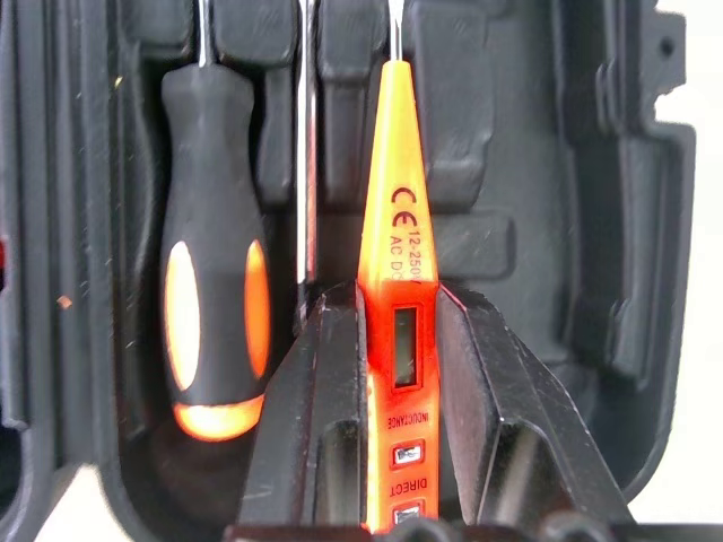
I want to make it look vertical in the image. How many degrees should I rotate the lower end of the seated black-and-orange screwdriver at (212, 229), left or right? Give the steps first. Ends: lower (214, 440); upper (211, 1)
Result: 0 degrees
